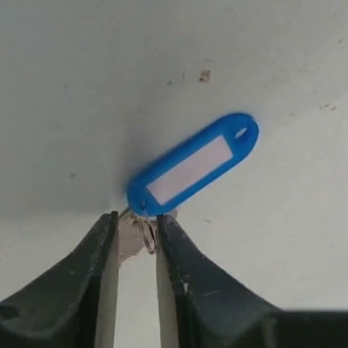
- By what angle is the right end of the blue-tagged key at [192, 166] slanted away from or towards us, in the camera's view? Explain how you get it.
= Ends: right [255, 121]; left [131, 209]
Axis, left to right (right, down, forward): [0.82, -0.58, -0.03]
Result: 0°
